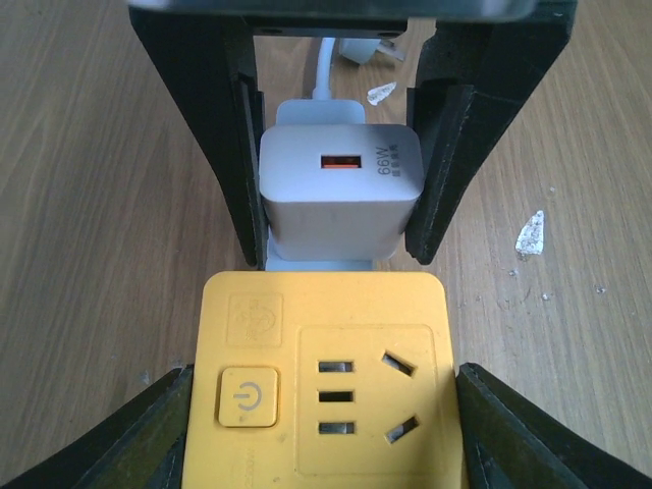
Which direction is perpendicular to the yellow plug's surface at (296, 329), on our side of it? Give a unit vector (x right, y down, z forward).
(0.03, -0.43, -0.90)

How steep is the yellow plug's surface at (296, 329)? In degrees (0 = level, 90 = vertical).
3 degrees

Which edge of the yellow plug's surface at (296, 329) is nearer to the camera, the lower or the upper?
The lower edge

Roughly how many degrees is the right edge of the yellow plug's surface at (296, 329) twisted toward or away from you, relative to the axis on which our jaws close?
3 degrees away from me

